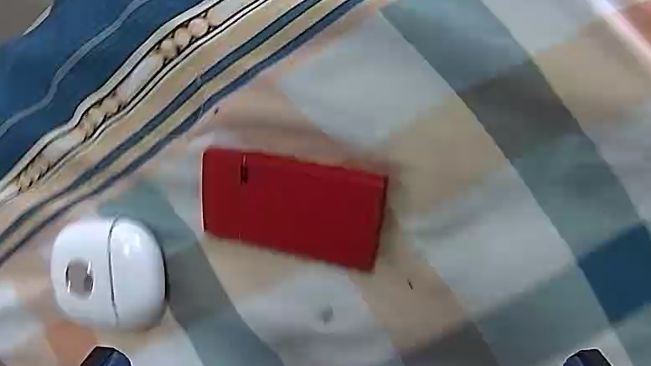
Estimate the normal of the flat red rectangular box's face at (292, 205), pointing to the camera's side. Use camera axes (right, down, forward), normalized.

(-0.29, 0.19, -0.94)

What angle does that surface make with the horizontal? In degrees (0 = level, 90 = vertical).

12 degrees

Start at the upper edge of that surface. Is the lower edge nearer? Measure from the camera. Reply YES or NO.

NO

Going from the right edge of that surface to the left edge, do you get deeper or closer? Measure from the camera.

deeper

